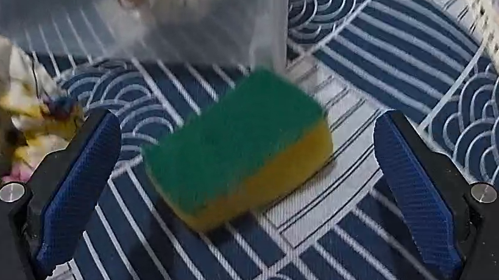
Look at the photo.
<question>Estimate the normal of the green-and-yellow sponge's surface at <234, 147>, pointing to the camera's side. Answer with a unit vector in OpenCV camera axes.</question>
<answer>[-0.14, -0.44, -0.88]</answer>
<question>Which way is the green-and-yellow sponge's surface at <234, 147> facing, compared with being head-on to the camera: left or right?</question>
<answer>left</answer>
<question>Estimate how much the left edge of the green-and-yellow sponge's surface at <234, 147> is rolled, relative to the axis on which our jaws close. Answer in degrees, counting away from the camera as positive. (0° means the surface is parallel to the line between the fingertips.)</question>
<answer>9</answer>
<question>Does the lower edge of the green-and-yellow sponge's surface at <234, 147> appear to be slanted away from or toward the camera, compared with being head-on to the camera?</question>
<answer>toward</answer>
